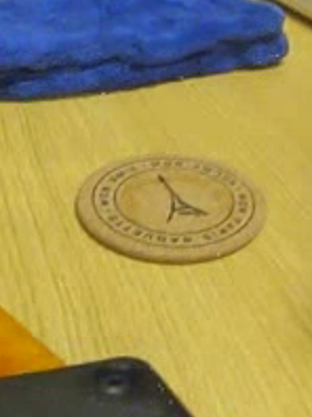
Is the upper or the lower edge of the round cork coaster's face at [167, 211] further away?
Upper
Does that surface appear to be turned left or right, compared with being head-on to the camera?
Right
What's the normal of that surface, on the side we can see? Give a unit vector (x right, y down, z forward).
[0.14, -0.79, -0.60]
